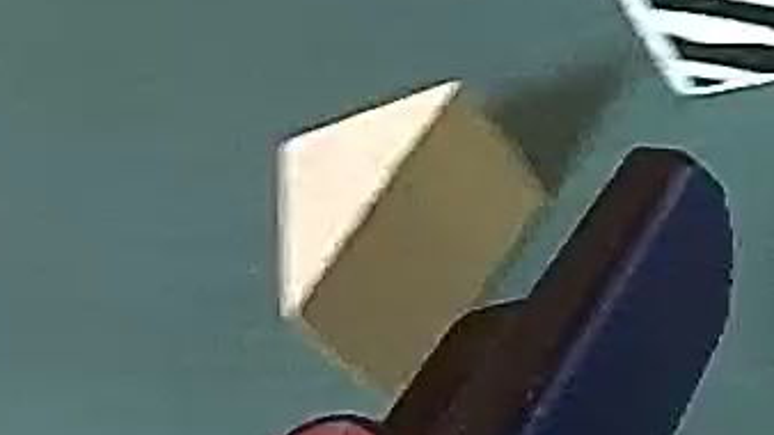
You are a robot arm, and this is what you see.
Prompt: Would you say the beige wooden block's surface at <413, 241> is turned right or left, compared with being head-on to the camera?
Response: right

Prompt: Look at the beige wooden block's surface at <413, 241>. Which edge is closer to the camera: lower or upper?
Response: upper

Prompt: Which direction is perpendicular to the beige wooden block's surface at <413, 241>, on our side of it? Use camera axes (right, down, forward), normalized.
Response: (0.63, 0.38, -0.67)

